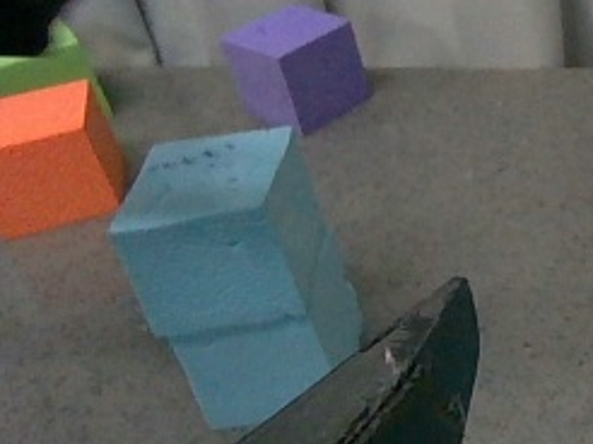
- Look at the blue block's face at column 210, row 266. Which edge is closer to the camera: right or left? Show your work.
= Normal (right, down, forward): (-0.12, 0.63, -0.77)
Result: right
